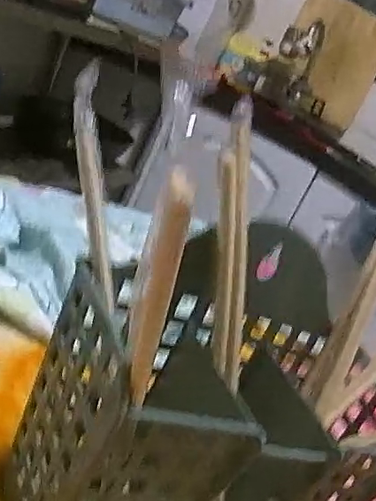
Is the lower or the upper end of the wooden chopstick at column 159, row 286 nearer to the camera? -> the upper end
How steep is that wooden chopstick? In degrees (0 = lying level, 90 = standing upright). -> 67°
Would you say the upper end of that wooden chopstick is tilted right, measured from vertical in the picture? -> yes
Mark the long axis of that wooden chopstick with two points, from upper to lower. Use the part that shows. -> column 183, row 169 and column 131, row 403
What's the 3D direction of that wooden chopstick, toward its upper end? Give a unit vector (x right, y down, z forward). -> x=0.21, y=-0.77, z=-0.60
